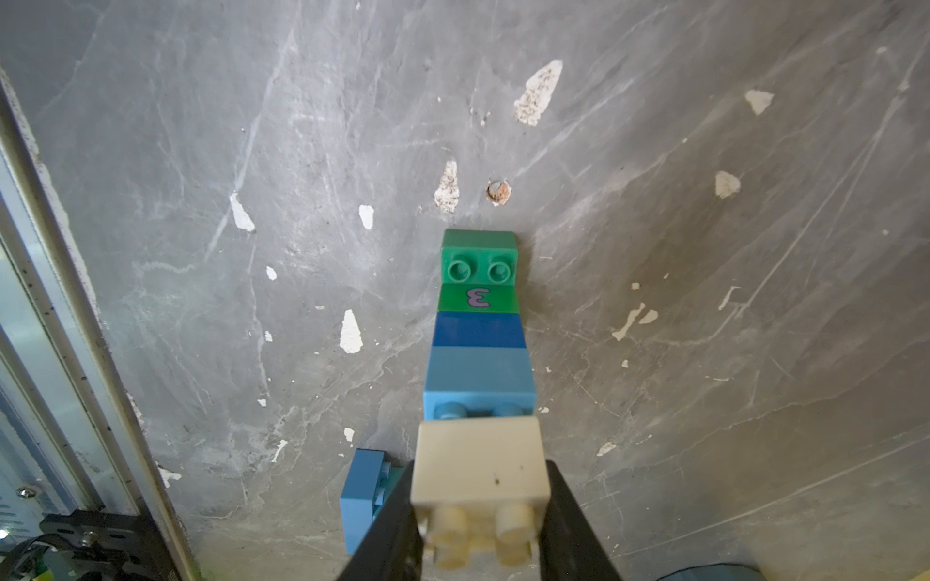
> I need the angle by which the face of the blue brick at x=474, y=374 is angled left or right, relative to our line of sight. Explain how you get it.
Normal (right, down, forward): (0.03, -0.83, -0.55)
Result: right by 4 degrees
